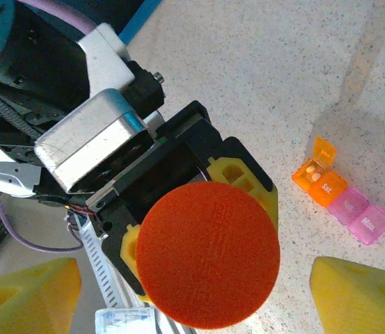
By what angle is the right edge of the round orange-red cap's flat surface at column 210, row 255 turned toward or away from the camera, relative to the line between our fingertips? 1° toward
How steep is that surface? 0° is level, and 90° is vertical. 31°
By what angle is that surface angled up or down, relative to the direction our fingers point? 38° up
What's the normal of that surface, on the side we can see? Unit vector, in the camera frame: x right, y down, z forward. [-0.02, -0.22, -0.98]
